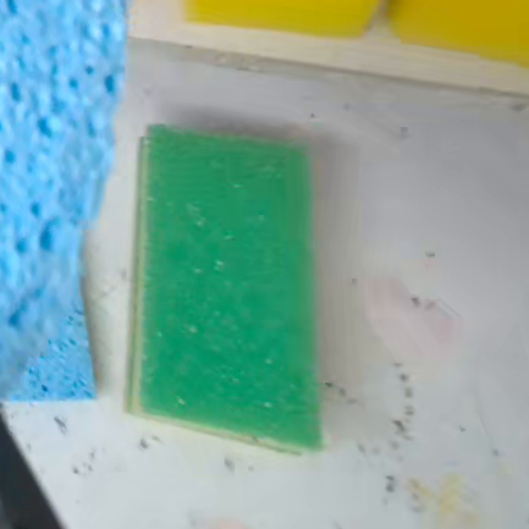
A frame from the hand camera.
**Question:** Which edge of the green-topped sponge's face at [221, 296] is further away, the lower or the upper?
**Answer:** The upper edge

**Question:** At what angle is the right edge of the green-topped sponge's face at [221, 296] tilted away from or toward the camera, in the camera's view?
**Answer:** 11° away from the camera

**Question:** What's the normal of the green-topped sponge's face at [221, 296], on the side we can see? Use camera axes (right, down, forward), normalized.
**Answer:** (0.24, -0.18, -0.95)

